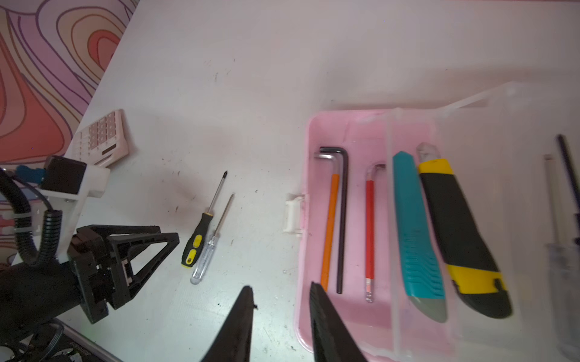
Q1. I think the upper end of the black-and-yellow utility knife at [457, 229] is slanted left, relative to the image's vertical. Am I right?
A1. Yes.

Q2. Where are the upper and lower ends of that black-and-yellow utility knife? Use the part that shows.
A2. [430, 159] and [491, 318]

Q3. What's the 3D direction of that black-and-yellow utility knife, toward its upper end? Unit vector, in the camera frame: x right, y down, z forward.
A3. (-0.14, -0.94, 0.32)

